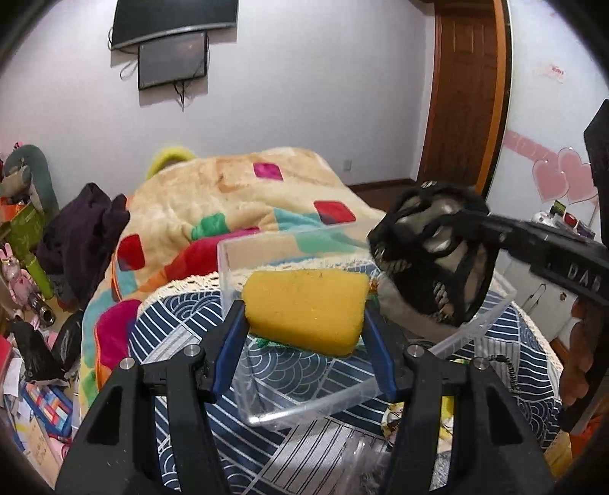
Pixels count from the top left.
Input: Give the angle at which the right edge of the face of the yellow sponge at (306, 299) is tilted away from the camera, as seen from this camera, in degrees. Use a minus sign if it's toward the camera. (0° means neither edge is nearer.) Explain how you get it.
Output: Normal (right, down, forward): [-0.08, -0.61, -0.79]
Result: -4
